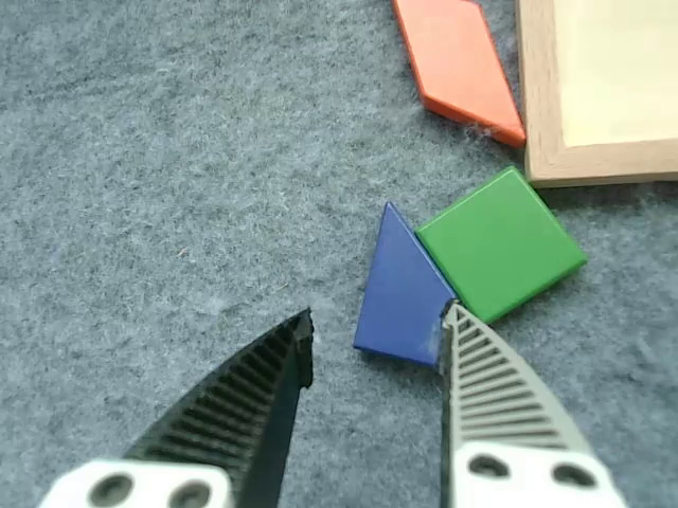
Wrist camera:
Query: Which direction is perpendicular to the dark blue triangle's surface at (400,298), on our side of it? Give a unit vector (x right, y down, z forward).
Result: [-0.26, -0.16, -0.95]
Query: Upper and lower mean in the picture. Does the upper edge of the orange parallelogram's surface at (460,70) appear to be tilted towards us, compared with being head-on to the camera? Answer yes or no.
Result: no
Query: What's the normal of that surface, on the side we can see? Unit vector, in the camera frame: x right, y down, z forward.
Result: [-0.20, -0.18, -0.96]
